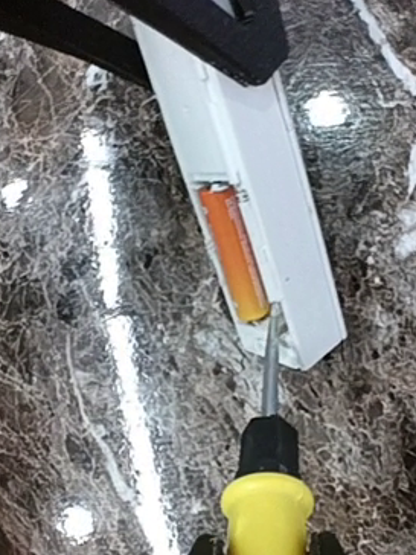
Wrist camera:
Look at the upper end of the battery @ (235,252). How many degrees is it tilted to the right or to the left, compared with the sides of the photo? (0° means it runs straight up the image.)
to the left by 17°

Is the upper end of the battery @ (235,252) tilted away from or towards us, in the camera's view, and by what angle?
towards us by 22°

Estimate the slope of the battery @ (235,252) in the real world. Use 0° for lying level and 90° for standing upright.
33°

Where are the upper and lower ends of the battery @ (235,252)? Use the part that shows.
(215,184) and (256,321)

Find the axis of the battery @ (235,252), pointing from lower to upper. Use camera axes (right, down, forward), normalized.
(-0.29, -0.87, -0.40)

